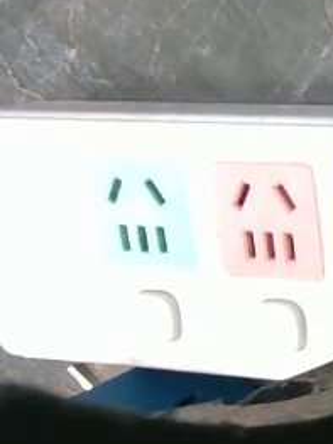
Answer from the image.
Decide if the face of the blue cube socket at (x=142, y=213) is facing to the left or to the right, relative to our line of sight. left
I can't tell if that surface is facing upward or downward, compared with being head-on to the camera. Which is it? down
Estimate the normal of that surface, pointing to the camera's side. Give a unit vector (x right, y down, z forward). [-0.72, 0.24, -0.65]
